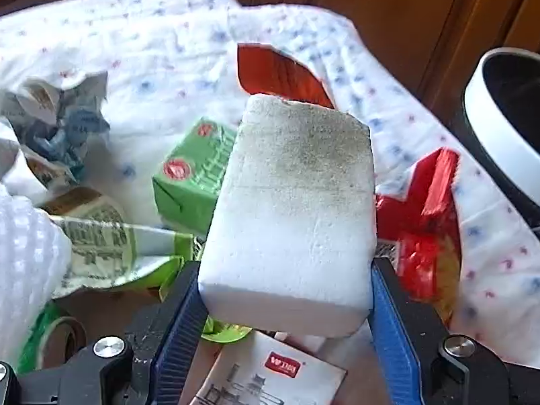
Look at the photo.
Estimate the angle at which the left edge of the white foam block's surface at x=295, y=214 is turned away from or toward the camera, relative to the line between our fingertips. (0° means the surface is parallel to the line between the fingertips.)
Toward by 9°.
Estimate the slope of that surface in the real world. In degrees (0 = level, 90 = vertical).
3°.
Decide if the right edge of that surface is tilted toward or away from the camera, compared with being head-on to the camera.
Away.
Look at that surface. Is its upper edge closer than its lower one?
No.
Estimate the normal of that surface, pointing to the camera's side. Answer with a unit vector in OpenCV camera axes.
[0.15, -0.58, -0.80]
